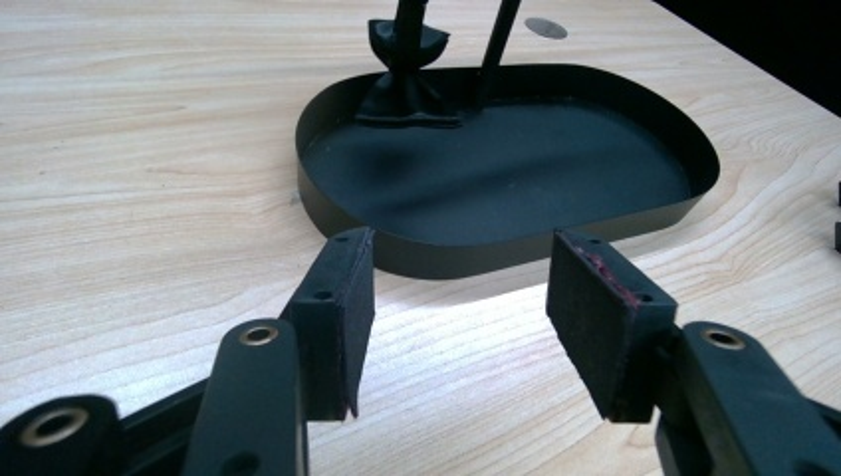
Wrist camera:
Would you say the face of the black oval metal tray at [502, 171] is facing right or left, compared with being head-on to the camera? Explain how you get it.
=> Normal (right, down, forward): (0.18, -0.63, -0.76)
Result: right
